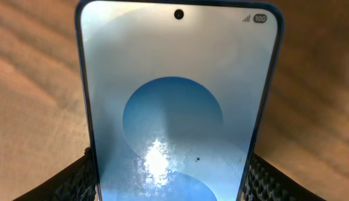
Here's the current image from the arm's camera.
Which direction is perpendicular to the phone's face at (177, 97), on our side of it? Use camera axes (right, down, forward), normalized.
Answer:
x=0.01, y=0.35, z=-0.94
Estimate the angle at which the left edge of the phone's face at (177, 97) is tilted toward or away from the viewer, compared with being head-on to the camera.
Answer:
toward by 2 degrees
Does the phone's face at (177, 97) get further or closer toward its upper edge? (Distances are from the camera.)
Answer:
closer
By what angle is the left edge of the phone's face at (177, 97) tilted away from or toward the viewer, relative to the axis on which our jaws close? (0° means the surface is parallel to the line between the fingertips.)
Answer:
0 degrees
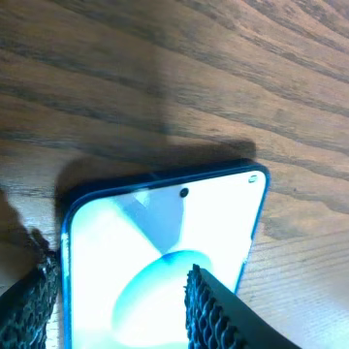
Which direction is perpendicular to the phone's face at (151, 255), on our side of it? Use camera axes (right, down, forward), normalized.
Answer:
x=0.55, y=0.40, z=-0.74
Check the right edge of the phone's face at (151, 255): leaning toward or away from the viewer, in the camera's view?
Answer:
away
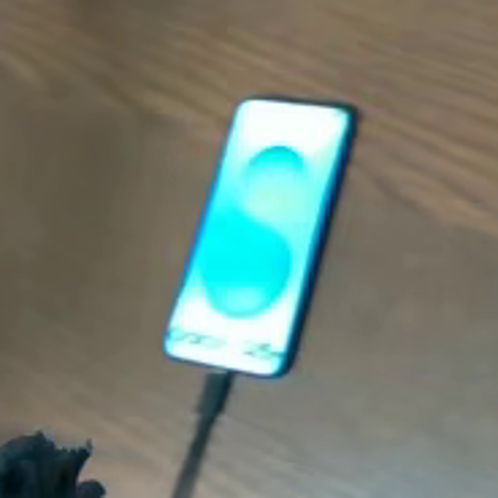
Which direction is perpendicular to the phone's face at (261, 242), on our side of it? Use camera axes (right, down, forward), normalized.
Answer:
x=-0.45, y=-0.27, z=-0.85
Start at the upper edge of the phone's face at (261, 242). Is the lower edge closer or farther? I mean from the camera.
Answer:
closer
